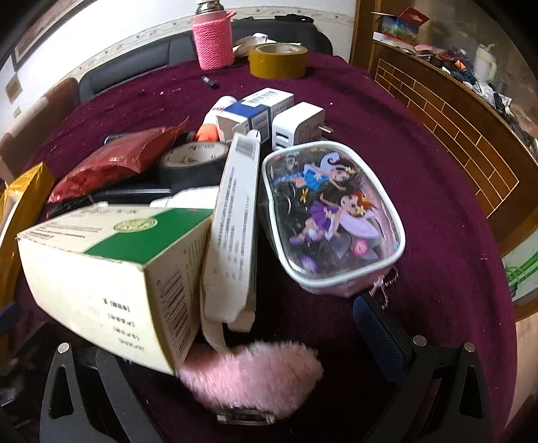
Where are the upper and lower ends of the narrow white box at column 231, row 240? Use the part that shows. column 249, row 128 and column 219, row 351
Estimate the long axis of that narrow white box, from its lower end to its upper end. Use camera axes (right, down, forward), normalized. x=0.02, y=-0.79, z=0.61
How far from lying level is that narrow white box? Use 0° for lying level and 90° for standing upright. 5°
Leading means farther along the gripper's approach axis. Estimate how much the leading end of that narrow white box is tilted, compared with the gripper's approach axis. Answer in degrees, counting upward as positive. 41
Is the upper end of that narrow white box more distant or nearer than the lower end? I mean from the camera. more distant
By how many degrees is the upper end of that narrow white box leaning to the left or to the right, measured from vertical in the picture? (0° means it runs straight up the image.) right by 8°
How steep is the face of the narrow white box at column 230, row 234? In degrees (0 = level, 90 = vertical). 16°
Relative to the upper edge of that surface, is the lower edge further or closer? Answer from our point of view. closer
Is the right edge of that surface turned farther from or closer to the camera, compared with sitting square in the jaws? farther
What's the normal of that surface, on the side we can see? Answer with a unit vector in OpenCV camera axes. x=0.25, y=-0.61, z=-0.76
